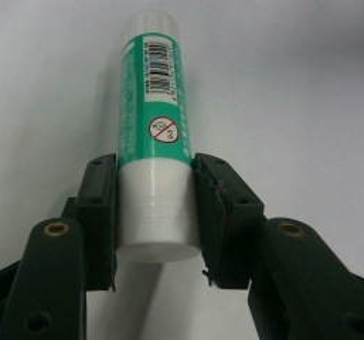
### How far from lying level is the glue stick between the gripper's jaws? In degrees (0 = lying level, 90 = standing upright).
1°

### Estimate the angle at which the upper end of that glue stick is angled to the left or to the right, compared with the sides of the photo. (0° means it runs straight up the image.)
3° to the left

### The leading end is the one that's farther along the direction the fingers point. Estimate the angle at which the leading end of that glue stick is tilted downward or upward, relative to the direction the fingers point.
45° upward

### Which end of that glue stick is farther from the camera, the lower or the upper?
the upper end

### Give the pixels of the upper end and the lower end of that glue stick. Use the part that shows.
x=148, y=12 and x=160, y=262

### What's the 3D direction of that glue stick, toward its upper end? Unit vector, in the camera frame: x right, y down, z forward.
[-0.08, -0.89, 0.46]

